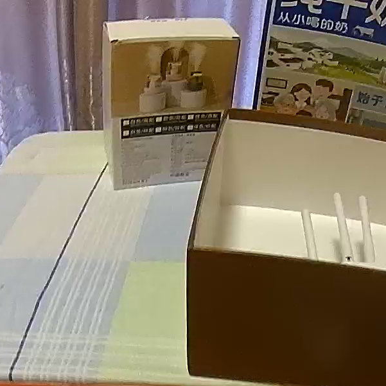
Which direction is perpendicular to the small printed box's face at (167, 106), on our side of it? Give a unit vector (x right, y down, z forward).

[0.21, 0.50, -0.84]

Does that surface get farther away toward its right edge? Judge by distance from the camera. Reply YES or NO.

YES

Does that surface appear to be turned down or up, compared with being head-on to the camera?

down

